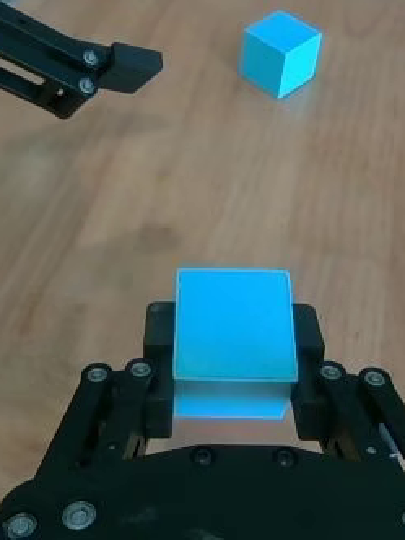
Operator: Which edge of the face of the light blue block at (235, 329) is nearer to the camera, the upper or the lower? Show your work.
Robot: Normal (right, down, forward): [0.02, -0.50, -0.86]
Result: the lower edge
